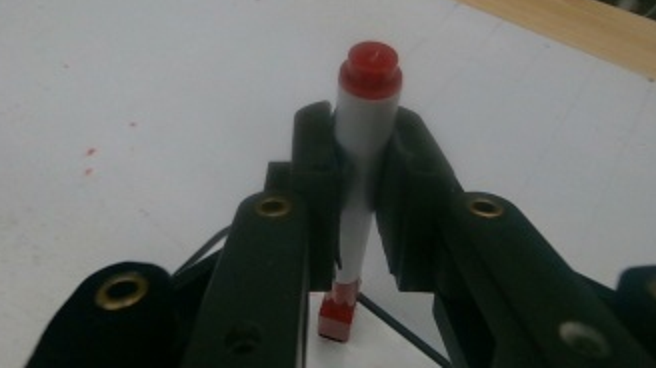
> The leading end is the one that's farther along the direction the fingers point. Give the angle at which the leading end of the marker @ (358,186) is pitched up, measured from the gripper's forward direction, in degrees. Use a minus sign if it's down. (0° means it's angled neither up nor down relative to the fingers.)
-73
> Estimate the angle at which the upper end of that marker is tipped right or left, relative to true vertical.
1 degree left
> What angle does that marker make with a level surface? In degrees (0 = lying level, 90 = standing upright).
75 degrees
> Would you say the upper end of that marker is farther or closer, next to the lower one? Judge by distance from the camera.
closer
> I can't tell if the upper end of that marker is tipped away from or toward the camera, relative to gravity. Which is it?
away from the camera
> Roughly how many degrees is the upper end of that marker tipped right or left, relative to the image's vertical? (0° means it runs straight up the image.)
7 degrees right
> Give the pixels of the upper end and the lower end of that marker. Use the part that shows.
(375,42) and (340,341)
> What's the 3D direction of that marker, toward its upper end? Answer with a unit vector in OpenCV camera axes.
(0.05, -0.74, -0.67)
